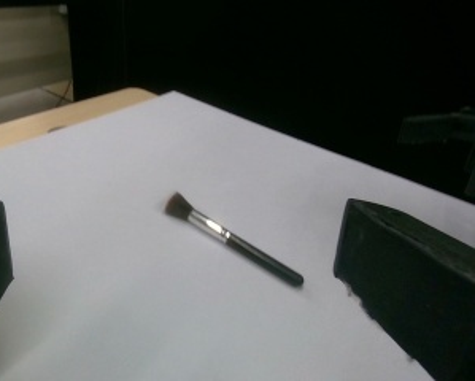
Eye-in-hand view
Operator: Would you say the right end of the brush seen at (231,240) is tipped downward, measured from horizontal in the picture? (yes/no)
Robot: Yes
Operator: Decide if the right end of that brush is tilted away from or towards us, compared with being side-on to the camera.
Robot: Towards
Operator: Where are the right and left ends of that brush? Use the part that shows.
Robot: (302,284) and (169,201)
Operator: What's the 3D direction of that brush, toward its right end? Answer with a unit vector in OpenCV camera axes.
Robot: x=0.83, y=0.46, z=-0.32
